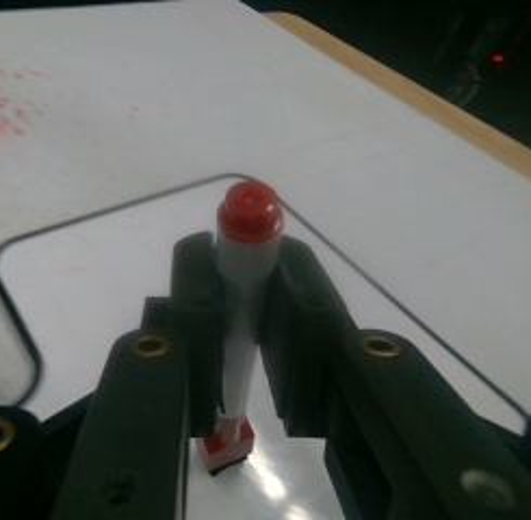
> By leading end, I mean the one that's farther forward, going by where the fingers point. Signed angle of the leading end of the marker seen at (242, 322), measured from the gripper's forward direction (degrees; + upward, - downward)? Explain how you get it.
Ends: lower (231, 473); upper (251, 180)
Axis, upper to lower (right, down, forward): (-0.08, 0.80, 0.60)
Fingers: (-0.14, -0.31, 0.94)
Result: -71
